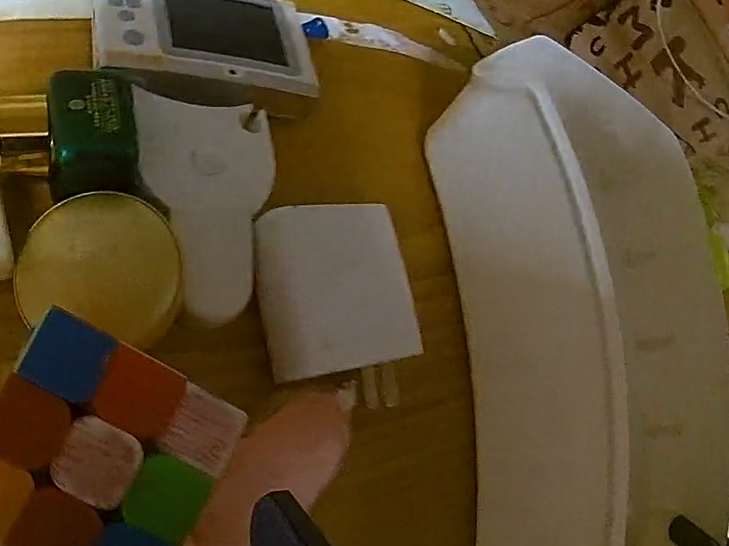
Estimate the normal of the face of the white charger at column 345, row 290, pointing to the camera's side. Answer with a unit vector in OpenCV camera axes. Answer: [0.55, -0.26, -0.80]
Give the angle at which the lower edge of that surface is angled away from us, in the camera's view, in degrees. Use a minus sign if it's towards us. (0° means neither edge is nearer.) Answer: -16
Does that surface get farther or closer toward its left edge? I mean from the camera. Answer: closer
